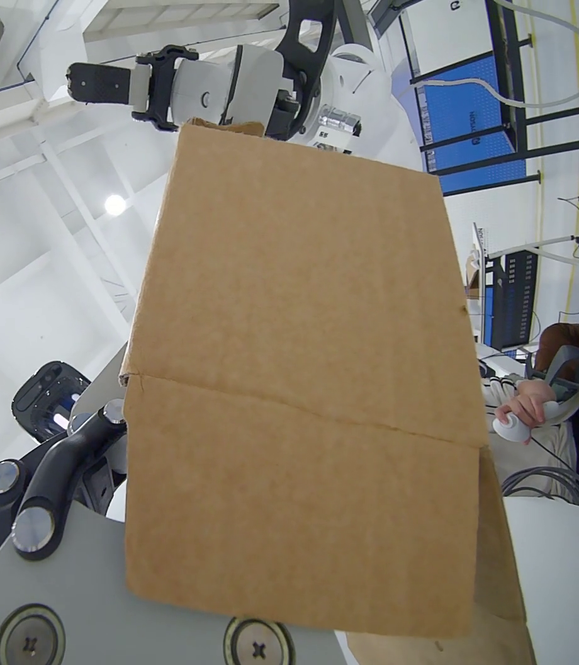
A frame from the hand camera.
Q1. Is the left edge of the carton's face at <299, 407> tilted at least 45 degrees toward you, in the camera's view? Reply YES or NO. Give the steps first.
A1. Normal (right, down, forward): x=0.40, y=-0.29, z=-0.87
Result: NO

